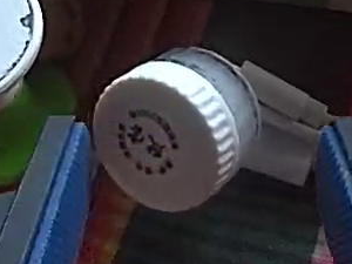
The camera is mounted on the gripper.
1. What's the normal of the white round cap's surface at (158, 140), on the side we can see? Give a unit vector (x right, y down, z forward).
[-0.49, 0.36, -0.79]
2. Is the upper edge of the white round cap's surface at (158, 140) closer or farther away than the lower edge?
closer
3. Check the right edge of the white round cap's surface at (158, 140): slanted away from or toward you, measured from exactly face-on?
toward
